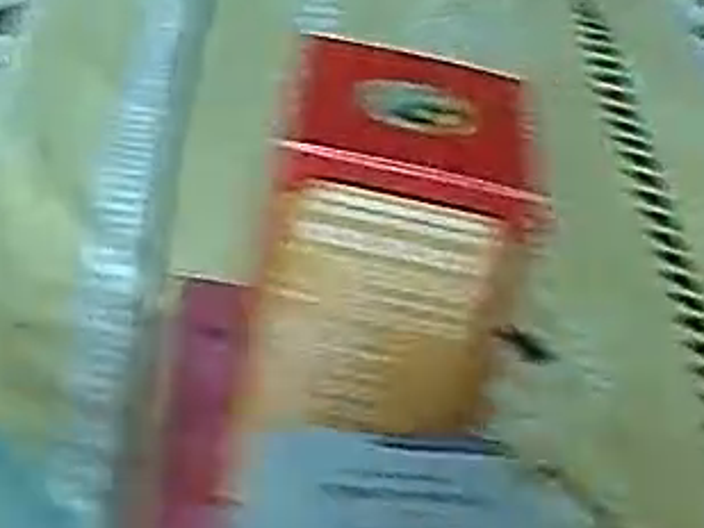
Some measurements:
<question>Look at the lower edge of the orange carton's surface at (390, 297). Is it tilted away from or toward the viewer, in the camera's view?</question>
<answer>Away.</answer>
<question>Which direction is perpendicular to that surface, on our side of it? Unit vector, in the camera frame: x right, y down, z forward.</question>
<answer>(-0.02, 0.55, -0.84)</answer>
